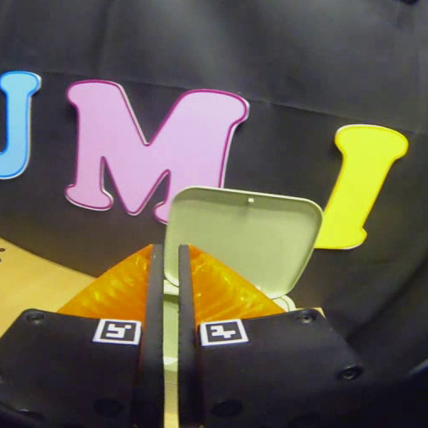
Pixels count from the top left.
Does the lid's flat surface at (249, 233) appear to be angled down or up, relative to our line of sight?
down
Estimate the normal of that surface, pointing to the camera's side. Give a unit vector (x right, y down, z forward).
x=-0.11, y=0.42, z=-0.90
